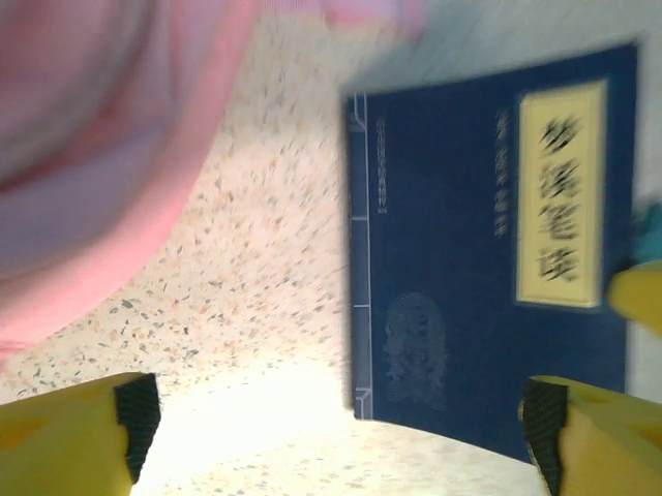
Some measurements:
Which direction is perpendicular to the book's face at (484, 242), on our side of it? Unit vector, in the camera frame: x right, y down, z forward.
x=-0.59, y=0.10, z=-0.80
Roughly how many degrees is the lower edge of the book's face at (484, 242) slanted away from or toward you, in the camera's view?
5° away
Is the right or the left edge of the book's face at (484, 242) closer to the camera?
right
